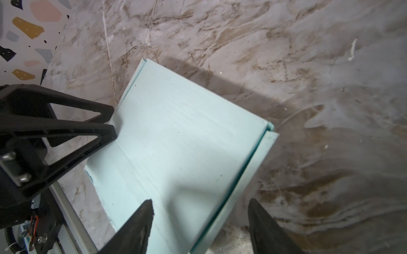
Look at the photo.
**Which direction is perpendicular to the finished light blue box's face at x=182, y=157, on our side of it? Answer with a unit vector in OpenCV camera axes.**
(-0.40, -0.25, -0.88)

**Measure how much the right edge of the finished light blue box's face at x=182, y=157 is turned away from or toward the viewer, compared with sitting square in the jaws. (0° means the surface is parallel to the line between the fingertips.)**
Toward the viewer by 25°.

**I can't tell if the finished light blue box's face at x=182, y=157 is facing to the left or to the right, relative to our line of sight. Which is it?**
To the left.

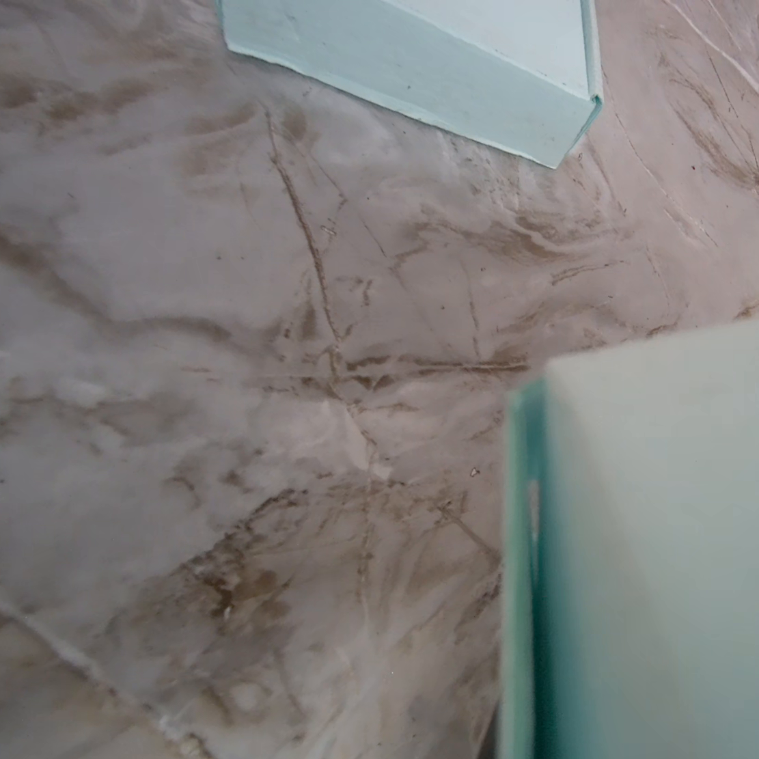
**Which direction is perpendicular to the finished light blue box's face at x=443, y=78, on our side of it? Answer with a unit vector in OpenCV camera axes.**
(-0.01, 0.91, -0.41)

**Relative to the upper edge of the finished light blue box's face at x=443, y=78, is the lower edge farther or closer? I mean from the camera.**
Farther.

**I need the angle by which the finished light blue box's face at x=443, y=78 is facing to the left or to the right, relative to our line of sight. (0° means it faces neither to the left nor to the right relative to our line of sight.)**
0°.

